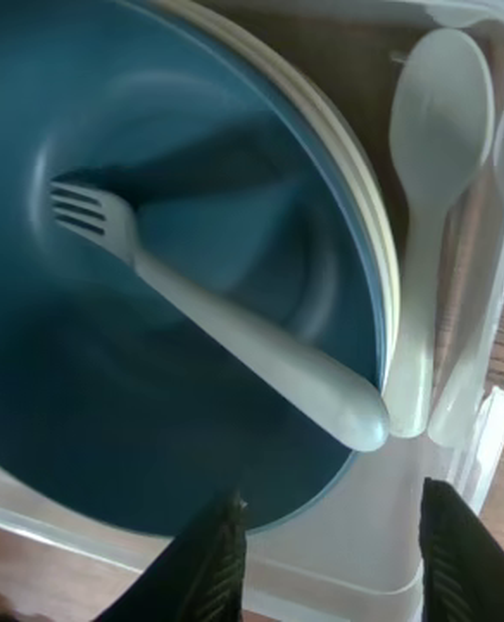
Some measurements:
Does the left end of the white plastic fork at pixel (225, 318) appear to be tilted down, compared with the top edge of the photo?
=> No.
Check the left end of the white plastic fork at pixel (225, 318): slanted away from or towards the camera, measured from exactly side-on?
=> Away.
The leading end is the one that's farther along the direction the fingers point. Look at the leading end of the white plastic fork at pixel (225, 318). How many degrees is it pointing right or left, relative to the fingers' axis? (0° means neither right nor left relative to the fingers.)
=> Left by 45°.
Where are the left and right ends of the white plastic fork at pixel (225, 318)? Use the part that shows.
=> (51, 187) and (385, 439)
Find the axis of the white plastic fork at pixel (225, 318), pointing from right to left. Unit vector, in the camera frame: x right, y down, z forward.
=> [-0.62, -0.44, 0.65]
